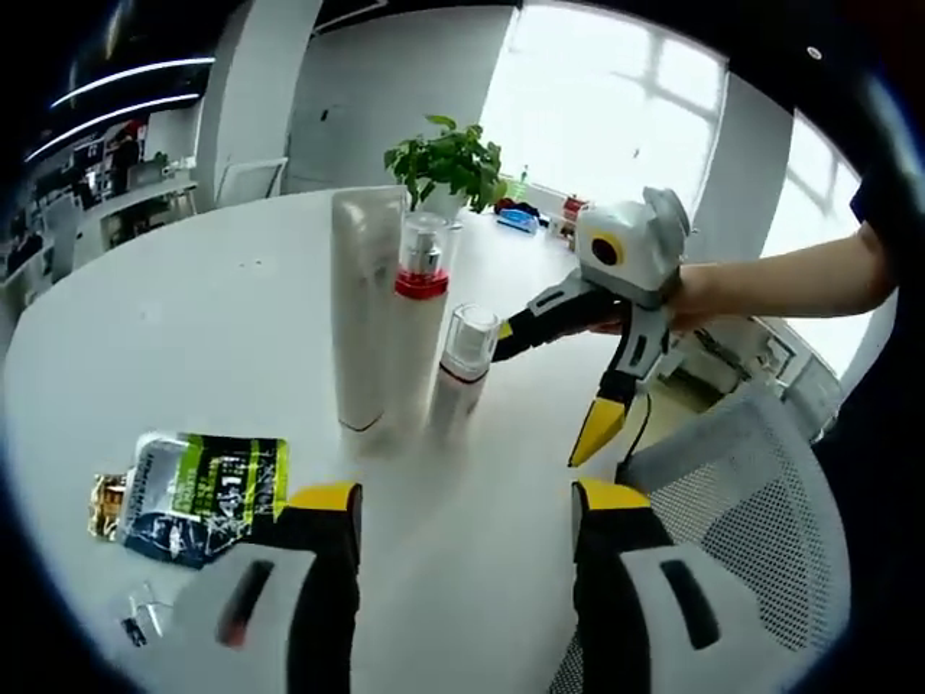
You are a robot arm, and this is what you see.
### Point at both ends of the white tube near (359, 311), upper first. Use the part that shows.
(369, 184) and (363, 438)

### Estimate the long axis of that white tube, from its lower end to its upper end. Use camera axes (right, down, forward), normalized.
(0.19, -0.81, -0.55)

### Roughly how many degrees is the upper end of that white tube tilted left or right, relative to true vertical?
1° left

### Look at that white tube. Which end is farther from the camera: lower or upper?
lower

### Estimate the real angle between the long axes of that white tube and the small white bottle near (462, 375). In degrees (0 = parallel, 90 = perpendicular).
5°

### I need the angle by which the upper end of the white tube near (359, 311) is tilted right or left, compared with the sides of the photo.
2° right

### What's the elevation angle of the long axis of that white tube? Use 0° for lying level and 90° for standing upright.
88°

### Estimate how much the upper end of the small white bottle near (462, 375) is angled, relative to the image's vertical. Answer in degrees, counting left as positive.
-13

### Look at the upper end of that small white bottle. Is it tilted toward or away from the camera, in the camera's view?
toward

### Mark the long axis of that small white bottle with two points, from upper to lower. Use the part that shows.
(478, 305) and (447, 444)

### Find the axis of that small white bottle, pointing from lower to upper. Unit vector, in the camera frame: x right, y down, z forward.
(0.18, -0.86, -0.47)

